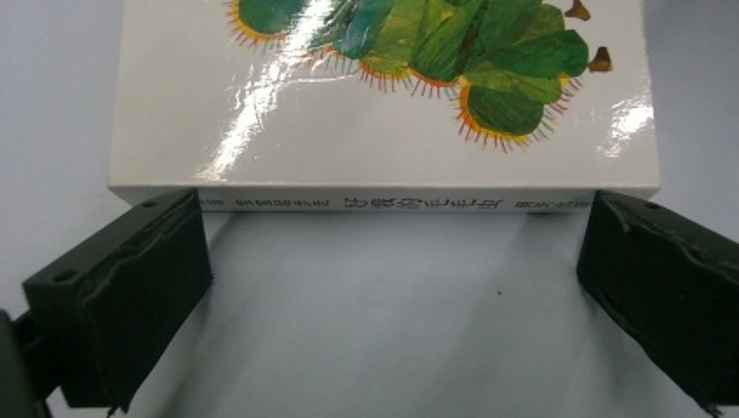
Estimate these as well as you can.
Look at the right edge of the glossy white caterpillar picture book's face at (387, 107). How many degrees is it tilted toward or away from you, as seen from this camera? Away from me by 3°
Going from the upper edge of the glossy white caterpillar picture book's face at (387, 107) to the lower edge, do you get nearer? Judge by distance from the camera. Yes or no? Yes
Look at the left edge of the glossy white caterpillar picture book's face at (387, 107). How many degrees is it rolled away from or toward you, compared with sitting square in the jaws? 0°
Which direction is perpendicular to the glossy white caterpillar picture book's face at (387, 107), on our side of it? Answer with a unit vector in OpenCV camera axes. (0.01, -0.19, -0.98)
